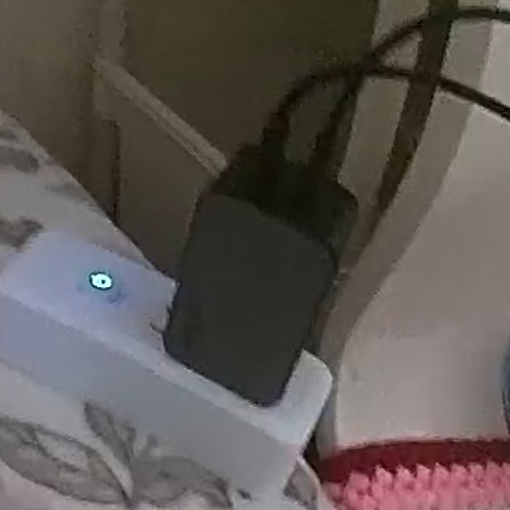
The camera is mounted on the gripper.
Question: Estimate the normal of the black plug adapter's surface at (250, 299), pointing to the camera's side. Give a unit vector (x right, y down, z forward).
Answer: x=-0.27, y=0.50, z=-0.82

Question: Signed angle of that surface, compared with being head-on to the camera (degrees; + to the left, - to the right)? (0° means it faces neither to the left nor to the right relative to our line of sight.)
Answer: 19

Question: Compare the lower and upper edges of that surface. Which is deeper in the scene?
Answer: lower

